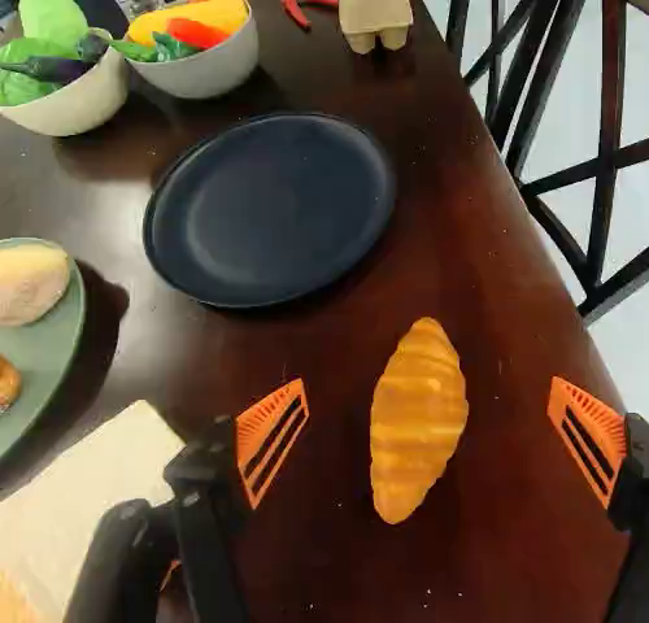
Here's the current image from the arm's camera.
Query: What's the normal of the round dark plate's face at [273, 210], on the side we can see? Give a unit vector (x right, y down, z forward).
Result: [-0.32, -0.42, -0.85]
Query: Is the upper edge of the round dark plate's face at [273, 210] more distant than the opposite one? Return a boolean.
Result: true
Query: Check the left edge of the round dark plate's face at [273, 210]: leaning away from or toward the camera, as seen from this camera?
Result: away from the camera
